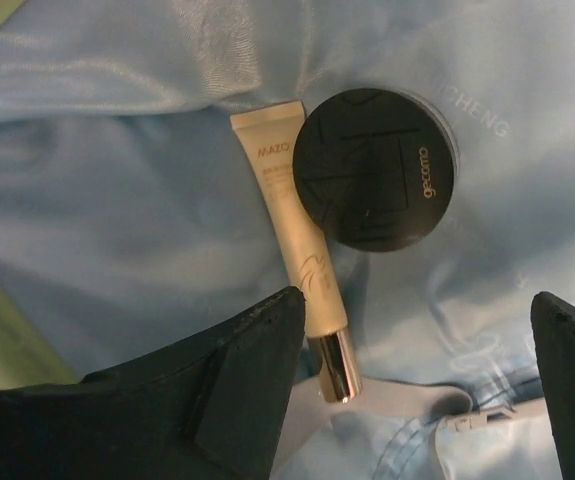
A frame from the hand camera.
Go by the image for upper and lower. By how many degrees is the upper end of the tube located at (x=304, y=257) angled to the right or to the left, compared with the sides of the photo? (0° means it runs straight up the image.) 19° left
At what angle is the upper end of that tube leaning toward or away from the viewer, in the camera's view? 0°
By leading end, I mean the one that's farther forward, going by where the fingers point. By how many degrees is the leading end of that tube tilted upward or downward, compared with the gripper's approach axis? 43° up
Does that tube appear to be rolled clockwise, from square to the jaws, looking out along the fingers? no
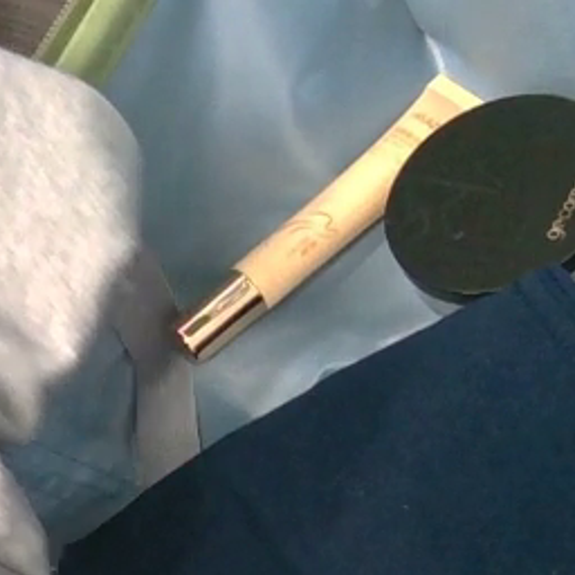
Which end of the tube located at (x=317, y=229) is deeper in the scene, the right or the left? right
